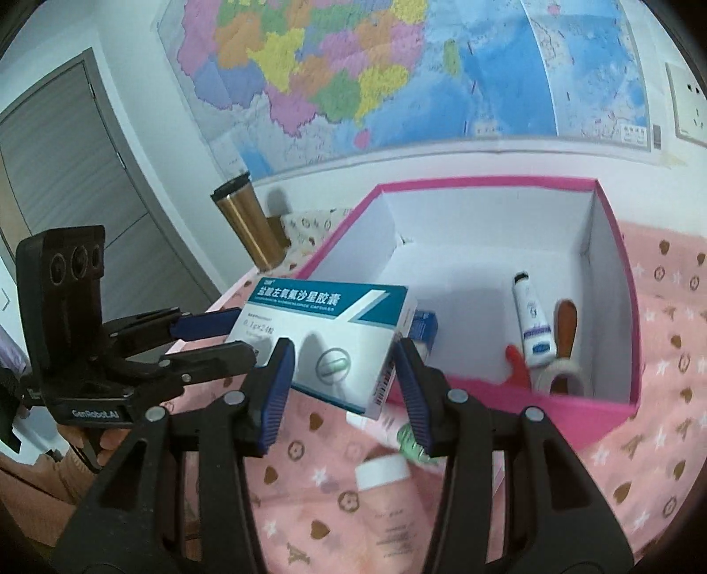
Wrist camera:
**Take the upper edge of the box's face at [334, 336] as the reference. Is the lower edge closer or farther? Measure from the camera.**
closer

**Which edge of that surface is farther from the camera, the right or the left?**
left

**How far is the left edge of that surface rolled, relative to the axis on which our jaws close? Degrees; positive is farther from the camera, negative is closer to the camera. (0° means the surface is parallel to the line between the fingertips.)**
28

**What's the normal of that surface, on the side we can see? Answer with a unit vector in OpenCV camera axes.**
(-0.44, -0.48, -0.76)

